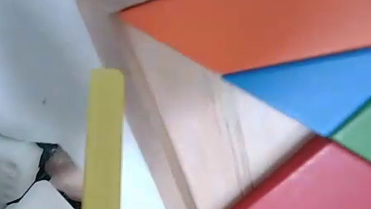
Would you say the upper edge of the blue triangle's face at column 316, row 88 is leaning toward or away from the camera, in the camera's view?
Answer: toward the camera
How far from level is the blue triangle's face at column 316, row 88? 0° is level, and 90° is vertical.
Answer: 2°
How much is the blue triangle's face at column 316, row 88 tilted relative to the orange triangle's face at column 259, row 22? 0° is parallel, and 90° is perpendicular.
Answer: 2°
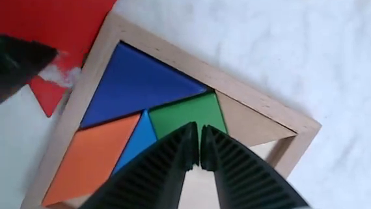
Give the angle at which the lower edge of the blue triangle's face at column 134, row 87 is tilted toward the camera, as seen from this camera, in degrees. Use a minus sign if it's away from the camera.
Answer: -15
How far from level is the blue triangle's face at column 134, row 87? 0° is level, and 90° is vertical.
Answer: 3°
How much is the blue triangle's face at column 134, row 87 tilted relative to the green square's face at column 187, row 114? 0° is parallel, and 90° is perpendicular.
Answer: 1°
